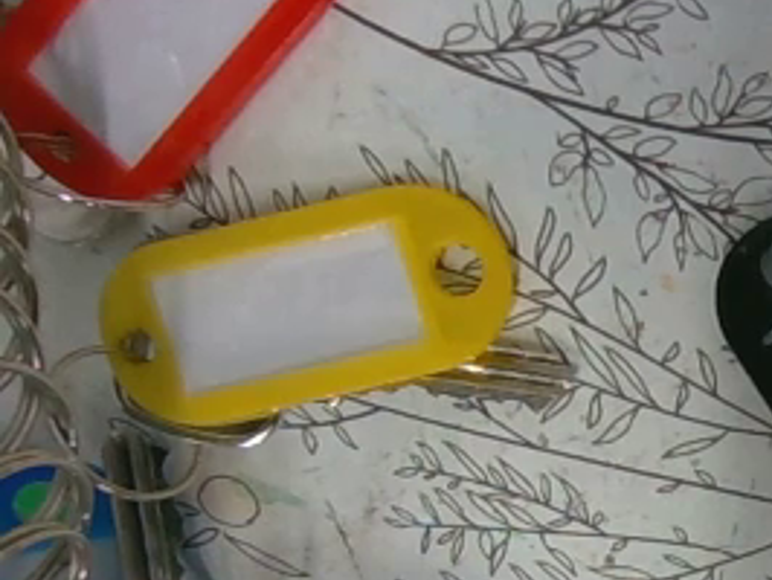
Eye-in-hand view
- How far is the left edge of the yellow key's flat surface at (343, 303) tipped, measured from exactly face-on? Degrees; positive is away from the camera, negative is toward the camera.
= 22
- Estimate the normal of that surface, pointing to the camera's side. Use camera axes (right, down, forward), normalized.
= [-0.34, 0.03, -0.94]
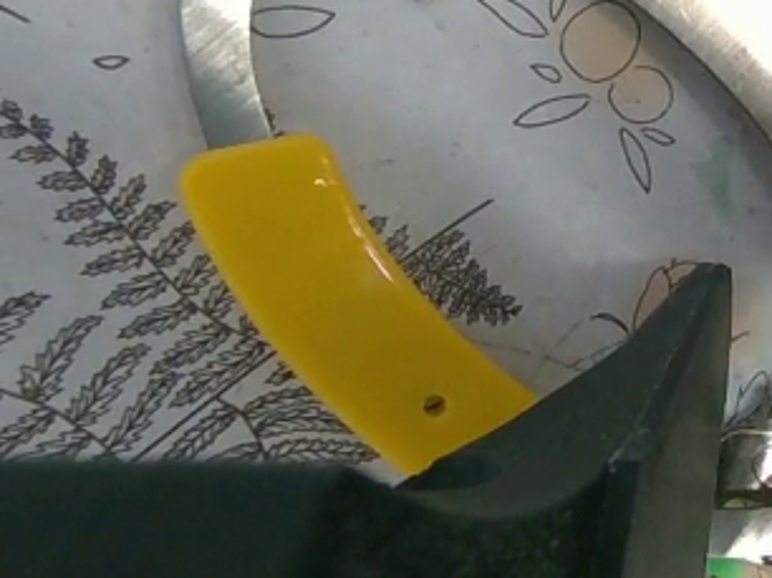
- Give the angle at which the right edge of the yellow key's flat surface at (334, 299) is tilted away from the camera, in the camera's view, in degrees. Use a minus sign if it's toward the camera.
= 1
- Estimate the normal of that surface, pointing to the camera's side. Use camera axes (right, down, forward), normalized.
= [0.06, 0.08, -1.00]
